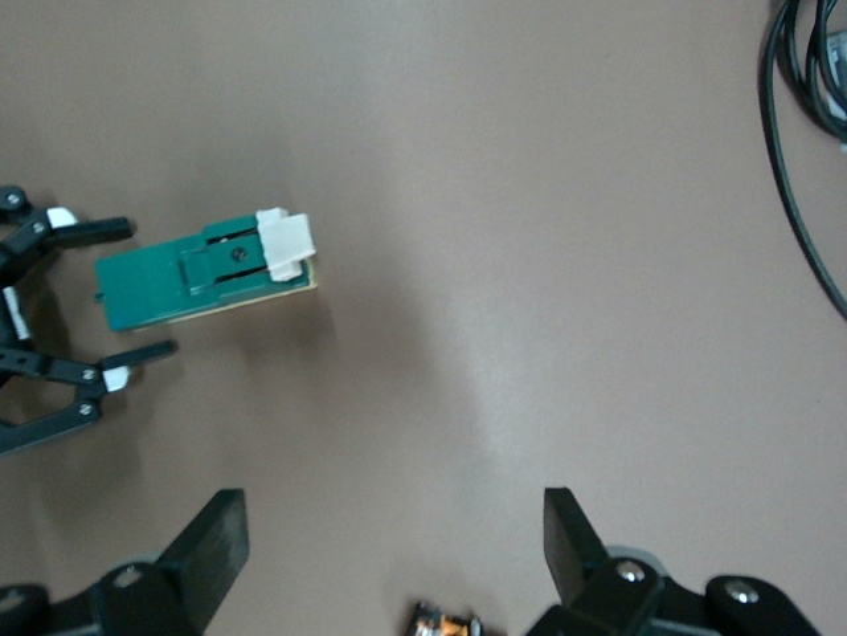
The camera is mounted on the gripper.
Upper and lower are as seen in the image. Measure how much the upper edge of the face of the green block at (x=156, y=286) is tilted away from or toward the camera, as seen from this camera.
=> 4 deg away from the camera
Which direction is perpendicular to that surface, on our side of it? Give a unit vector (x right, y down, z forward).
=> [-0.02, -0.01, -1.00]
